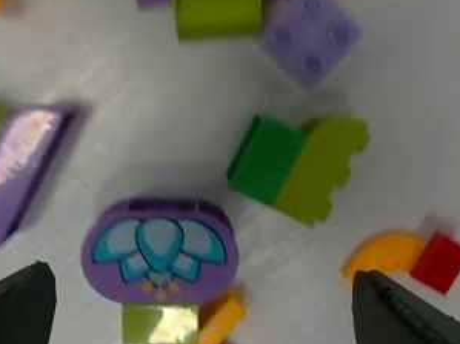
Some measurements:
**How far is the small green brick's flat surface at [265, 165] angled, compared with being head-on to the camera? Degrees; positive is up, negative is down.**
-7

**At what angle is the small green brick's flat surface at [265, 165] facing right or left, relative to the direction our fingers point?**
right by 3°

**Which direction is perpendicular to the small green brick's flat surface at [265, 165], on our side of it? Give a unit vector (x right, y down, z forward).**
(0.03, 0.12, -0.99)

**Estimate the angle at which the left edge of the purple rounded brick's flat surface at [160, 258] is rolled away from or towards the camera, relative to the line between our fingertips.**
towards by 4°

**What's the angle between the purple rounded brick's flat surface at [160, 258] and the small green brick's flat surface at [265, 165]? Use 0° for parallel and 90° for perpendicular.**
2°

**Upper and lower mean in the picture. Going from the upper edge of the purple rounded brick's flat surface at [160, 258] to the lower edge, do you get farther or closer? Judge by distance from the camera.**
farther

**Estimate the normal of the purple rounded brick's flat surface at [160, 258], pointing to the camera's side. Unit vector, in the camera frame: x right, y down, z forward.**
(0.06, 0.13, -0.99)

